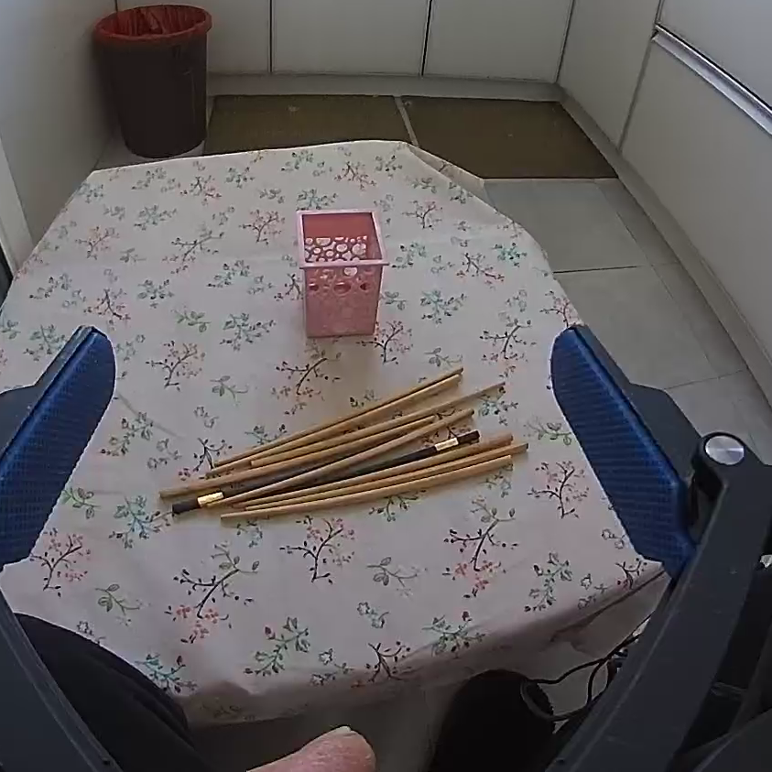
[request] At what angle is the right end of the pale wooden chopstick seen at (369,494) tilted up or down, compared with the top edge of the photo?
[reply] 11 degrees up
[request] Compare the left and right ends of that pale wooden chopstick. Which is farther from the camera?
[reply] right
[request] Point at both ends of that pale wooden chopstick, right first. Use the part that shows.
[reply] (514,458) and (220,516)
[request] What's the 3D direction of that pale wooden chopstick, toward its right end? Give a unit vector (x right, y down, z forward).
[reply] [0.95, -0.17, 0.25]
